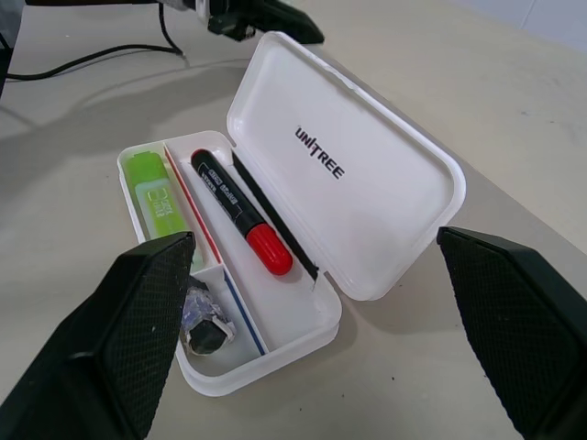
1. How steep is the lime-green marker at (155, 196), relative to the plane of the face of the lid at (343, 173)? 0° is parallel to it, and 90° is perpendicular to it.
0°
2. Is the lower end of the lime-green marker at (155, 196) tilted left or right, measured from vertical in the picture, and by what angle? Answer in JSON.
{"direction": "right", "degrees": 20}
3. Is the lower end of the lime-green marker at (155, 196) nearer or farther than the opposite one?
Nearer
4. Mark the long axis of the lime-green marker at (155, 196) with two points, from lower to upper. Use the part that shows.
(170, 237) and (139, 153)
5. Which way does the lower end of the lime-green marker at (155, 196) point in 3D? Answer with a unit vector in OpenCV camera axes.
x=0.46, y=0.67, z=-0.59
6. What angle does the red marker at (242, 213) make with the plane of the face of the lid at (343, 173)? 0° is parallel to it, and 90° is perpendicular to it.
6°
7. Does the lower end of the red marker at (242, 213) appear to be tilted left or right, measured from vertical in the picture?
Right
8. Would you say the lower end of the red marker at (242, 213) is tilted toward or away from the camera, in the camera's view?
Toward
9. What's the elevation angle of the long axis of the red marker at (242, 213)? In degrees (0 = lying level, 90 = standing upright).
1°
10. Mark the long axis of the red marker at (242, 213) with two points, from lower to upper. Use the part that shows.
(287, 272) and (195, 151)
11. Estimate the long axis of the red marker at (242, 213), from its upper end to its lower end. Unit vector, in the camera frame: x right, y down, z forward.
x=0.55, y=0.63, z=-0.54
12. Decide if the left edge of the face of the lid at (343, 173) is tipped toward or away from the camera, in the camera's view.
Away
